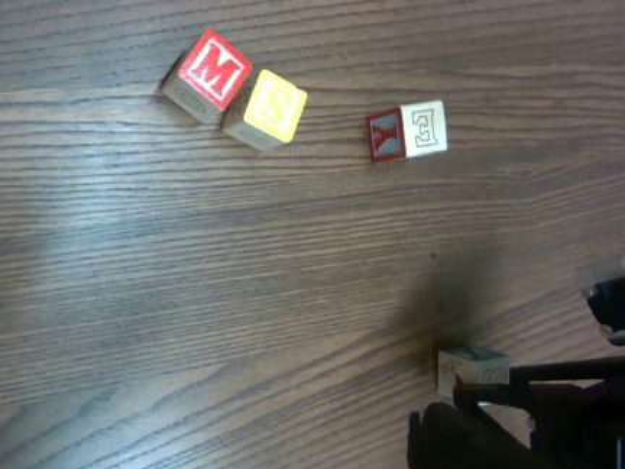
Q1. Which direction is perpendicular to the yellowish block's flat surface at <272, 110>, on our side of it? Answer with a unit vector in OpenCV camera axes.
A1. (0.54, 0.04, -0.84)

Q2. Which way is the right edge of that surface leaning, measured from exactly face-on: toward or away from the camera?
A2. Away.

